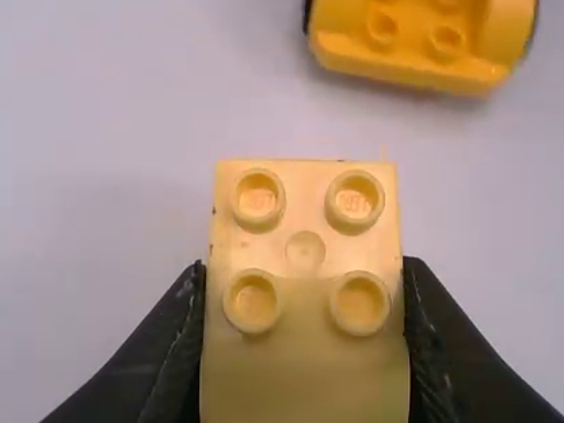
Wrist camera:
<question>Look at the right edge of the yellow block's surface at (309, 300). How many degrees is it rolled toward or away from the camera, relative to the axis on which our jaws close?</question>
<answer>0 degrees</answer>
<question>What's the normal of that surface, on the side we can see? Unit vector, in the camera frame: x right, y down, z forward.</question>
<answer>[-0.01, -0.22, -0.98]</answer>
